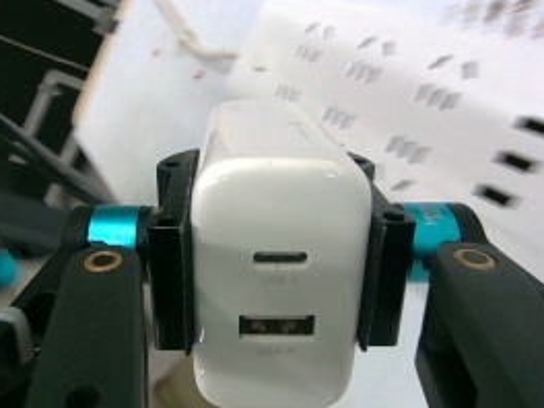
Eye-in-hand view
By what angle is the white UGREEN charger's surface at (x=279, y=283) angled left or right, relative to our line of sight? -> 6° right
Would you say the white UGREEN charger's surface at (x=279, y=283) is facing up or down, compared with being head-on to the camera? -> Down
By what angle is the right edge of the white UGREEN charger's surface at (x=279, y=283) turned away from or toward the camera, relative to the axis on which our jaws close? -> 2° toward
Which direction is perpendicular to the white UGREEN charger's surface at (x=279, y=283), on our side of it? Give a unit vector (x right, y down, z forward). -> x=0.08, y=0.39, z=-0.92
